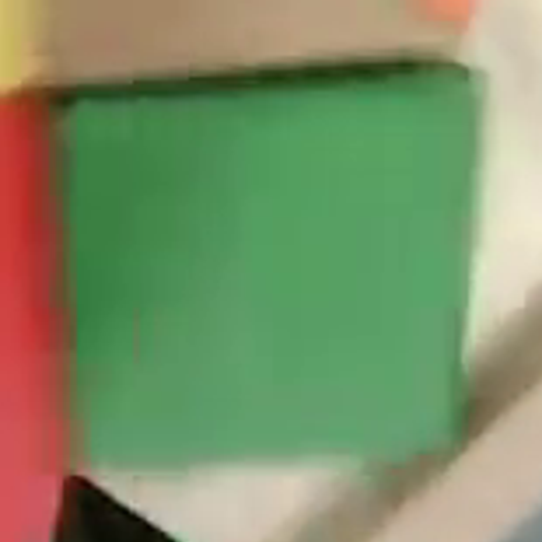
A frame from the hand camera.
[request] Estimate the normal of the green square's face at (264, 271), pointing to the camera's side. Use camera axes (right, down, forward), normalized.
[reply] x=0.17, y=0.38, z=-0.91
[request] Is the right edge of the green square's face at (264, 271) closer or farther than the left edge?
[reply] Farther.
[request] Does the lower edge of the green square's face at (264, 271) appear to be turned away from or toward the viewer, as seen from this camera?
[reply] Away from the viewer.
